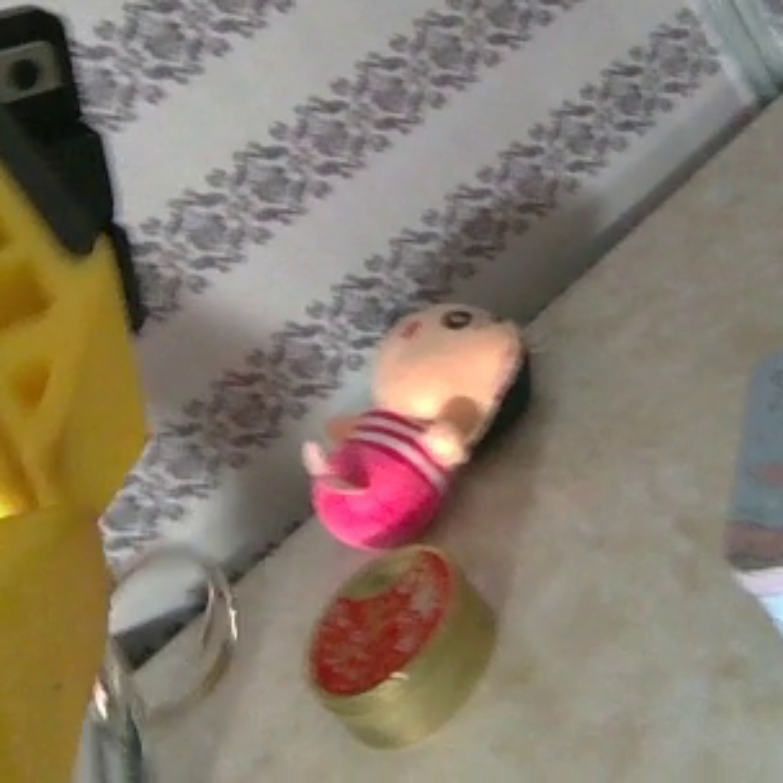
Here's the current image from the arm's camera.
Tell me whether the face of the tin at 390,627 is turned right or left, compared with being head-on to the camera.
Left.
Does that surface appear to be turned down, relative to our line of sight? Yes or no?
No.
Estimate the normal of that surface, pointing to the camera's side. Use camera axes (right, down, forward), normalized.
(-0.54, -0.72, -0.44)
